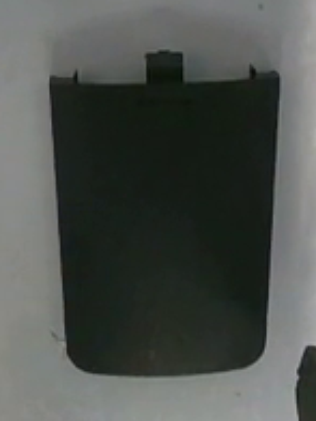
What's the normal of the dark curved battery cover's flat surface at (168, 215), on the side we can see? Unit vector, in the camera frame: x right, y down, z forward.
[0.03, 0.39, -0.92]
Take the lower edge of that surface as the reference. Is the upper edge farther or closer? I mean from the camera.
closer
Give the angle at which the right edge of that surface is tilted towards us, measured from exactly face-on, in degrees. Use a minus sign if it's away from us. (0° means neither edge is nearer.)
-3
